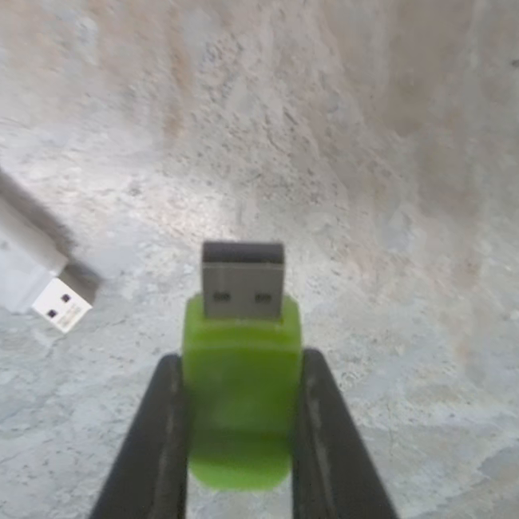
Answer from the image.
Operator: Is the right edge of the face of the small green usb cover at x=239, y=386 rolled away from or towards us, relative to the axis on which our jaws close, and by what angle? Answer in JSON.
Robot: {"direction": "towards", "degrees": 2}
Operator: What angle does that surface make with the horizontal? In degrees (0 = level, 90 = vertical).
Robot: 9°
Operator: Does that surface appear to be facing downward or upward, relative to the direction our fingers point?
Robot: up
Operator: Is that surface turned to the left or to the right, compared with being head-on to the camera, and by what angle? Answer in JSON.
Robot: {"direction": "left", "degrees": 2}
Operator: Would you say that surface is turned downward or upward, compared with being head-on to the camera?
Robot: down
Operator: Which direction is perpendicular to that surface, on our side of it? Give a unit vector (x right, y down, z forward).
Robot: x=0.00, y=0.40, z=-0.92
